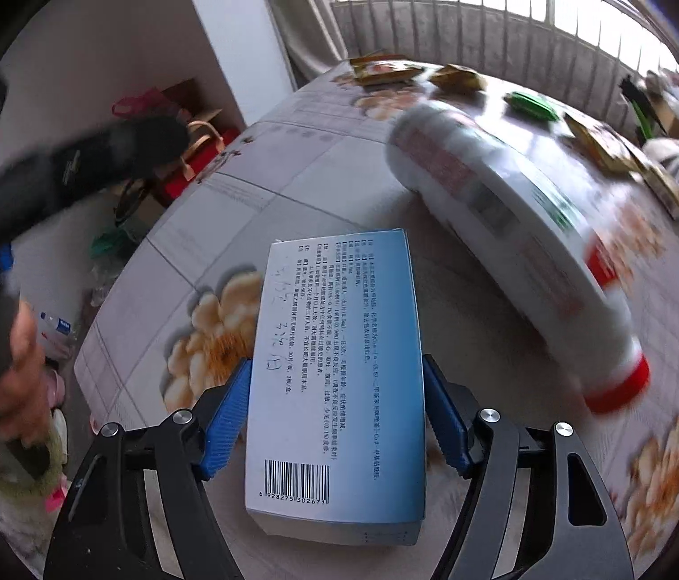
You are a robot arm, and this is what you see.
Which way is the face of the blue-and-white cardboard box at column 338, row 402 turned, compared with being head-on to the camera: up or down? Up.
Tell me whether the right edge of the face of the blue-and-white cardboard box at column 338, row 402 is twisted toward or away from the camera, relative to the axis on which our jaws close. Toward the camera.
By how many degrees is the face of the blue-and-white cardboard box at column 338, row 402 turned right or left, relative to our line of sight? Left by 11°.
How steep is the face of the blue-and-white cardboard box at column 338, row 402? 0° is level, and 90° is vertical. 6°.
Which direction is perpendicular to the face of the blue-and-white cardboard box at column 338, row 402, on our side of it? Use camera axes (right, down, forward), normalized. [-0.19, -0.53, -0.83]
